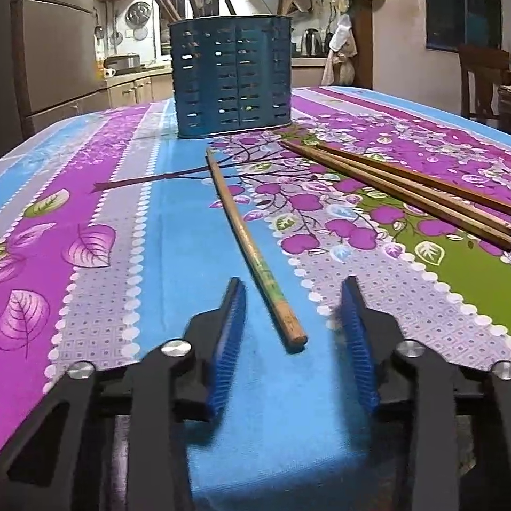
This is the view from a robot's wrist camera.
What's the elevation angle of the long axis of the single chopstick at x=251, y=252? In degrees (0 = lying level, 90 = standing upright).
0°
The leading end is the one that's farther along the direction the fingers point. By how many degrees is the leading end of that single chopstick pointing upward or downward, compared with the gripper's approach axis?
10° up
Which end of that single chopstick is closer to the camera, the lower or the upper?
Lower
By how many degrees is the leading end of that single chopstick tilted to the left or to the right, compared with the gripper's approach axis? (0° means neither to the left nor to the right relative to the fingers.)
21° left
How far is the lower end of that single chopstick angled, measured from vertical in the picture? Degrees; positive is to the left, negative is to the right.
-26
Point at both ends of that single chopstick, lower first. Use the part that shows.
x=301, y=351 and x=205, y=151
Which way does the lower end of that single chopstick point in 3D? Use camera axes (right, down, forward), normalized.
x=0.27, y=0.54, z=-0.80
